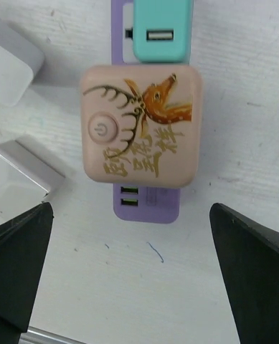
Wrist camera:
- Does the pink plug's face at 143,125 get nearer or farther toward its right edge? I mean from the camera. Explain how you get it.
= Normal (right, down, forward): [-0.18, 0.29, -0.94]
Result: Nearer
